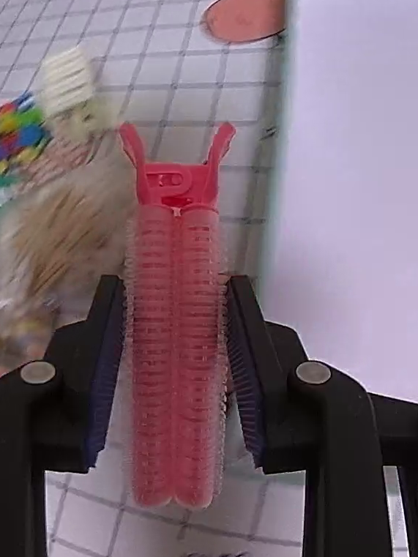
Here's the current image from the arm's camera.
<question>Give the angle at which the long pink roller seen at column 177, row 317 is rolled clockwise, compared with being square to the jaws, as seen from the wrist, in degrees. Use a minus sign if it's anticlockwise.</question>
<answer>1</answer>
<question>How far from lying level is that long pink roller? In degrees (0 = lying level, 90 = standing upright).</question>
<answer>17°</answer>
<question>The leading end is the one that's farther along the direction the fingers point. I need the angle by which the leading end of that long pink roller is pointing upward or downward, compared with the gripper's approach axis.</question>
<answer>upward by 60°</answer>
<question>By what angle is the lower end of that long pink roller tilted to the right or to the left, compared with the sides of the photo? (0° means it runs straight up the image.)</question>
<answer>to the left by 1°</answer>
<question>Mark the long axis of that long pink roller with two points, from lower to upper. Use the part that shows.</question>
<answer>column 174, row 507 and column 178, row 123</answer>
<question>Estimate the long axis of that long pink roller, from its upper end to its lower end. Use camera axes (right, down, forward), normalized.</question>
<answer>x=0.00, y=1.00, z=-0.02</answer>
